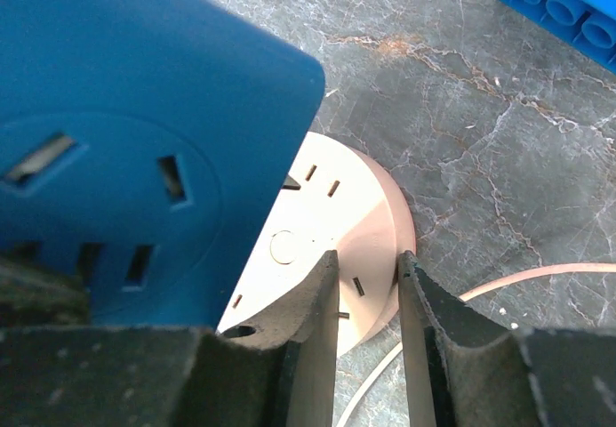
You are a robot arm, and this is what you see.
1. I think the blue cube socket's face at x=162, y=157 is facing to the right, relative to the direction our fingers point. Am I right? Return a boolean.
True
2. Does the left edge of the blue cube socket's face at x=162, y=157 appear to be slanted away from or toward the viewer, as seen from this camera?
Toward.
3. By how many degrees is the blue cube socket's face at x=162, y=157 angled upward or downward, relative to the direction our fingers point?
Up by 12°.
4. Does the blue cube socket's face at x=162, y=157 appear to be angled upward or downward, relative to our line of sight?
Down.
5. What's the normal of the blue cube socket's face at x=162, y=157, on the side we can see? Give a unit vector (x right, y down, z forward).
(0.53, 0.48, -0.70)
